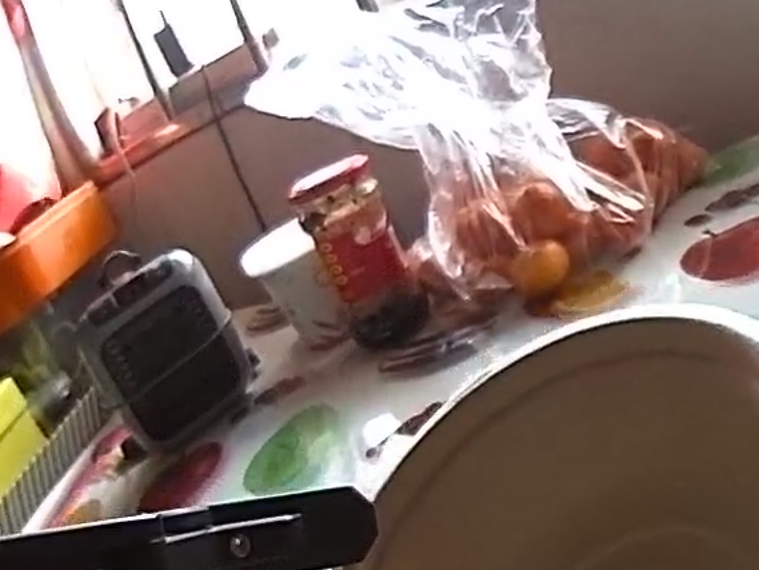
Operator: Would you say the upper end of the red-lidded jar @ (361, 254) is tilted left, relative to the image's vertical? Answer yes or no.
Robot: yes
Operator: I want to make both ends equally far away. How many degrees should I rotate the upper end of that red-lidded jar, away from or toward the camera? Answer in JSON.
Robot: {"turn": "away", "degrees": 15}
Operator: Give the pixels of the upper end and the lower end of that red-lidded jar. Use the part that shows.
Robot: (326, 165) and (399, 341)
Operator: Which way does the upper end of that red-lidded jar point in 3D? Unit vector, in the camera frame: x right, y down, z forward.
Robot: (-0.39, -0.87, -0.30)
